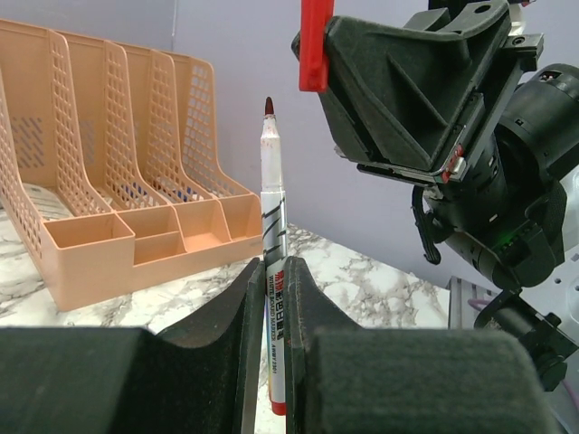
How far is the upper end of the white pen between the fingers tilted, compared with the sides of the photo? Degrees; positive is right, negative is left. -1
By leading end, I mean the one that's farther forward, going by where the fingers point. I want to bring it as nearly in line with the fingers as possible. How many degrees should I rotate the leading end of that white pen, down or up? Turn it 46 degrees down
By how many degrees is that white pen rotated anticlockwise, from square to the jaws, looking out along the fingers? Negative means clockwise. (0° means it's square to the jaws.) 1
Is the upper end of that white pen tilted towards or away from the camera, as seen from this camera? Towards
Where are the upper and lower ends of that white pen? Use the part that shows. x=271, y=97 and x=277, y=414
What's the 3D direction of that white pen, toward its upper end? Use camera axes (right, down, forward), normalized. (-0.01, -1.00, -0.10)
